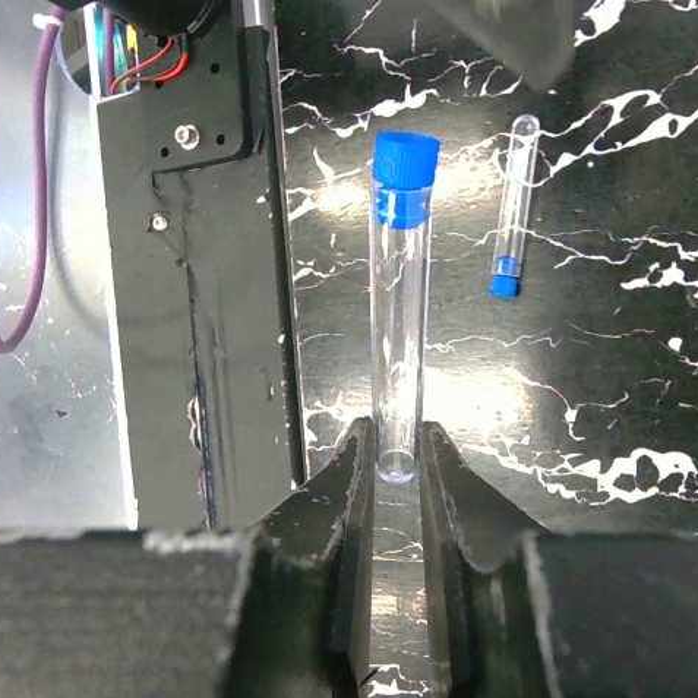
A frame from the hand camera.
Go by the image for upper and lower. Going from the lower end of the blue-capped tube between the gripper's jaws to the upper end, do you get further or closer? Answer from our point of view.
closer

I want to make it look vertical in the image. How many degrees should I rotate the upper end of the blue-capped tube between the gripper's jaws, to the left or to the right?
turn it 1 degree left

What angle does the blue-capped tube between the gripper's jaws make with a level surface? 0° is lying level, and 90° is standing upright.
24 degrees

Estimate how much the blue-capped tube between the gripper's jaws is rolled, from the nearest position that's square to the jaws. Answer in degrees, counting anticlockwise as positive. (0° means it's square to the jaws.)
-2

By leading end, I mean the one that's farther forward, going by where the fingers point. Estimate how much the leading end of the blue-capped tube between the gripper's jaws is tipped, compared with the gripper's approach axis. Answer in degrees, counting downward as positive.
-70

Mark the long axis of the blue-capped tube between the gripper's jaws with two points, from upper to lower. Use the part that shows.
(403, 132) and (397, 483)

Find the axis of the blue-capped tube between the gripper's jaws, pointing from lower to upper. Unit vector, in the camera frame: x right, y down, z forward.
[-0.03, -0.87, -0.49]

